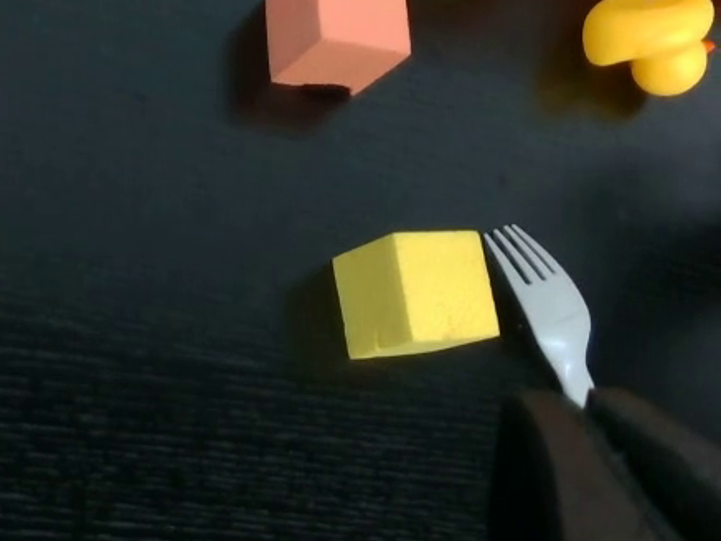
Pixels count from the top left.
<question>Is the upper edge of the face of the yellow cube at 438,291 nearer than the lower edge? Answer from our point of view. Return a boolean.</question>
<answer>false</answer>
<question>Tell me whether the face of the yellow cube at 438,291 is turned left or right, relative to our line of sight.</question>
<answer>right</answer>
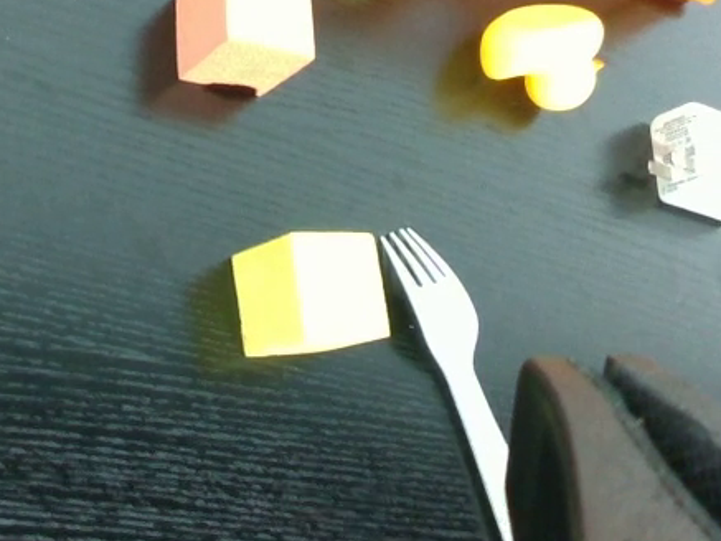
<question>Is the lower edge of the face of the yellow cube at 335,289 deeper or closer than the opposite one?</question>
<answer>closer</answer>
